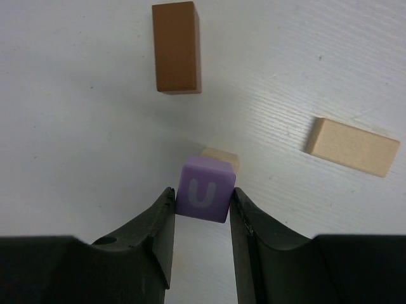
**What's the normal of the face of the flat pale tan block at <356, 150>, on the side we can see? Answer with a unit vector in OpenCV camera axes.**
x=-0.11, y=0.15, z=-0.98

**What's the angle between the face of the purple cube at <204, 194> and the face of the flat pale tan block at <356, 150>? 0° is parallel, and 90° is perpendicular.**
5 deg

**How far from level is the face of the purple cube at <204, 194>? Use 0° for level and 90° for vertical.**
6 deg

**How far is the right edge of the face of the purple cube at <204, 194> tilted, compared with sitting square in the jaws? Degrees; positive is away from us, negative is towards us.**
-2

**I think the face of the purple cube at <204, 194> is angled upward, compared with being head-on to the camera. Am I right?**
no

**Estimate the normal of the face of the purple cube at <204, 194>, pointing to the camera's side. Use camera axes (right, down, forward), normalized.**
x=-0.04, y=0.20, z=-0.98

